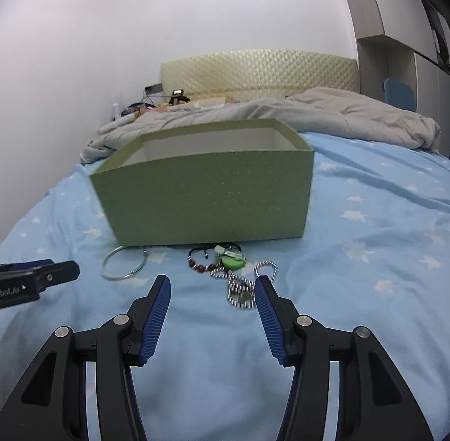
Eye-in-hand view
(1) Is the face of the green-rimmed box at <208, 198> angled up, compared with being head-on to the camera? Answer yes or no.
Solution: No.
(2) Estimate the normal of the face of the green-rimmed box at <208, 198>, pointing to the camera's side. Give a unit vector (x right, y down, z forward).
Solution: (-0.02, 0.58, -0.82)
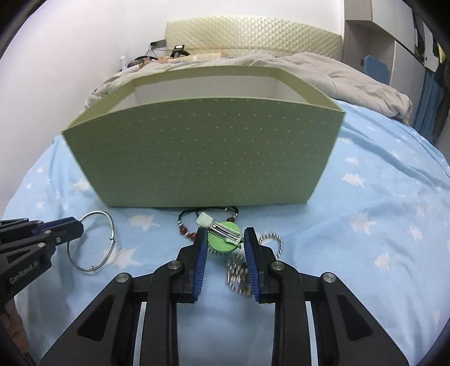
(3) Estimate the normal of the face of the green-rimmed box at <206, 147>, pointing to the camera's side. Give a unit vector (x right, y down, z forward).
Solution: (0.02, 0.69, -0.72)
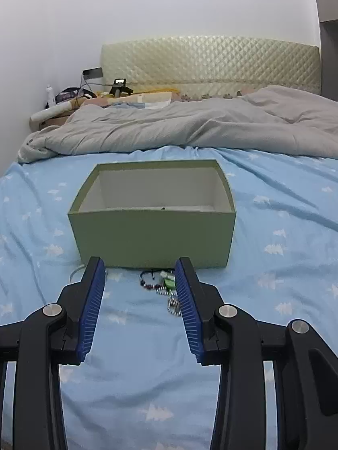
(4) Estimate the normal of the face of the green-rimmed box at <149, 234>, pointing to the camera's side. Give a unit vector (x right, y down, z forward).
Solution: (-0.03, 0.58, -0.81)
